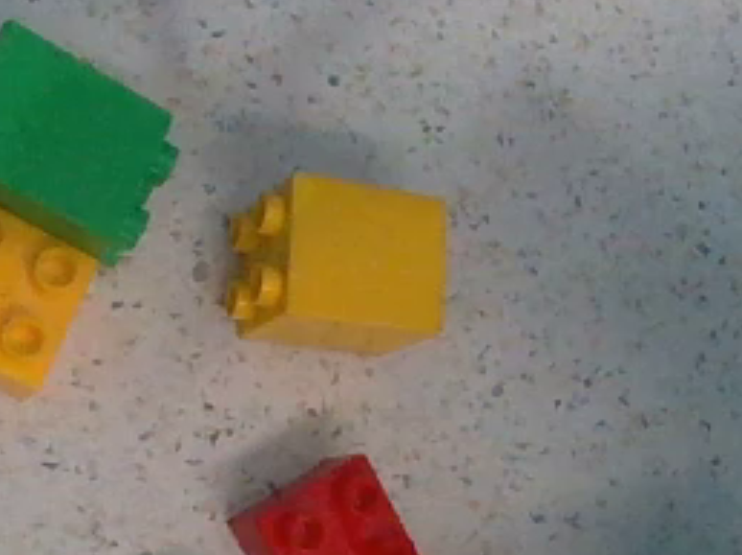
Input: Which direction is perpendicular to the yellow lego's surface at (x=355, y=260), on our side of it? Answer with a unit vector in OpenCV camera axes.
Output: (0.44, -0.19, -0.88)
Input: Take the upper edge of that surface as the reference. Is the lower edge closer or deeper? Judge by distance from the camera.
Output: closer
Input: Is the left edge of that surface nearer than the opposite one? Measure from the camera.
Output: yes
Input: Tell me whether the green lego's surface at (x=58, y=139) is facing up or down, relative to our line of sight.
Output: up
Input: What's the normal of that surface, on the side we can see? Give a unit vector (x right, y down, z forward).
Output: (0.45, -0.21, -0.87)
